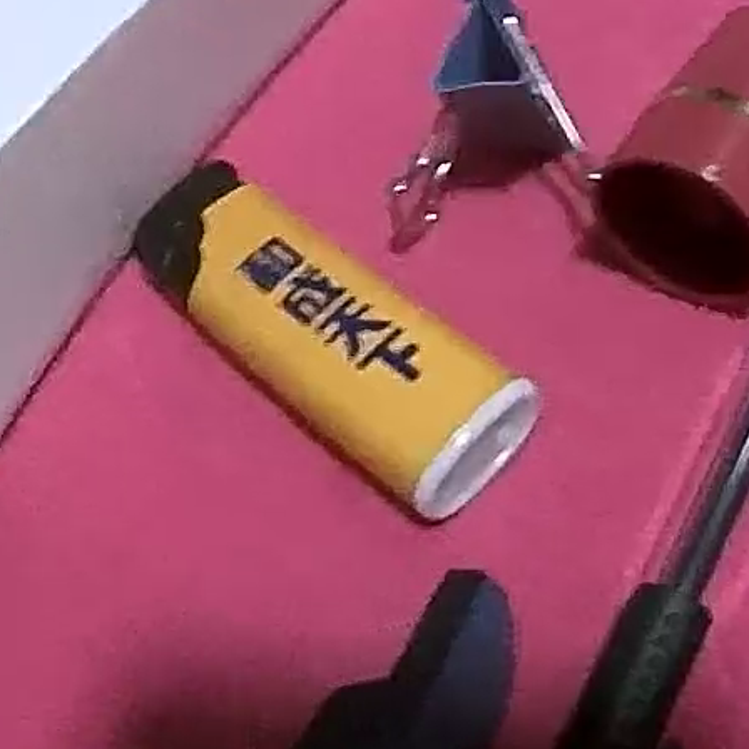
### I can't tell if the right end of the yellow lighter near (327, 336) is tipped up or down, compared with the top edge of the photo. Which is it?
down

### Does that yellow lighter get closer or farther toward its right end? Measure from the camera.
closer

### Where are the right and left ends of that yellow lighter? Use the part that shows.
(502, 471) and (159, 195)

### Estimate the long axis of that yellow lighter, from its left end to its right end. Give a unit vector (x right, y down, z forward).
(0.64, 0.49, -0.59)

